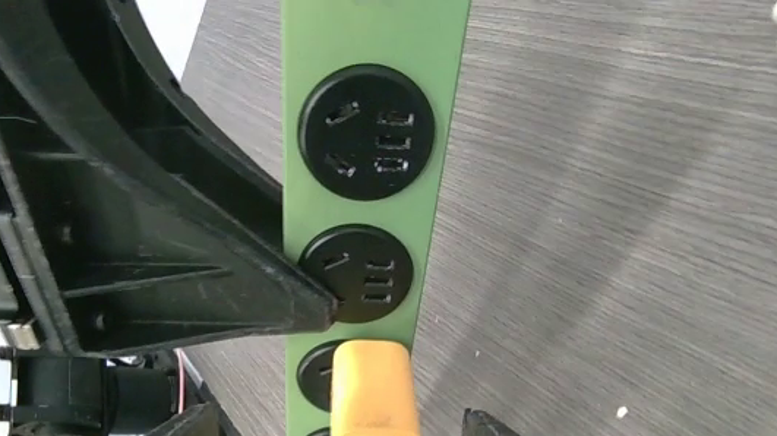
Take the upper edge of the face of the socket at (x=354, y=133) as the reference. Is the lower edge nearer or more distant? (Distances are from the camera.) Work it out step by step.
Normal (right, down, forward): x=0.07, y=0.46, z=-0.88
Result: More distant.

